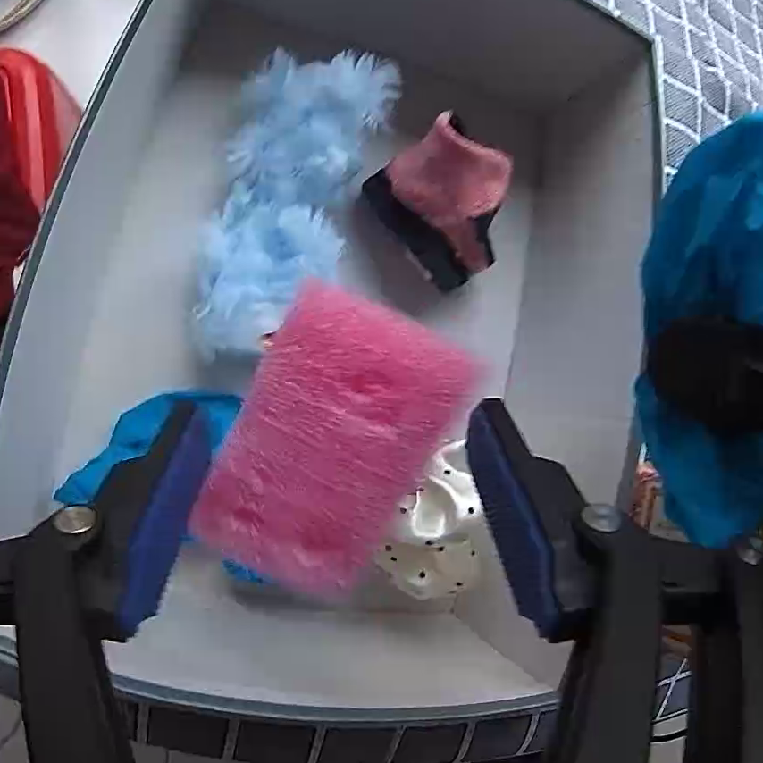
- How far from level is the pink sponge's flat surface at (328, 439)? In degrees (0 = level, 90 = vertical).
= 18 deg.
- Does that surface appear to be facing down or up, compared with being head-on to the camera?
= Down.
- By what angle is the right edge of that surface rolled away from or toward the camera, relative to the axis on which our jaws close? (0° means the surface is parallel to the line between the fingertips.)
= Toward by 2 deg.
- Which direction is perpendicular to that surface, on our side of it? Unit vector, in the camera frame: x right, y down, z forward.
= x=0.06, y=0.18, z=-0.98
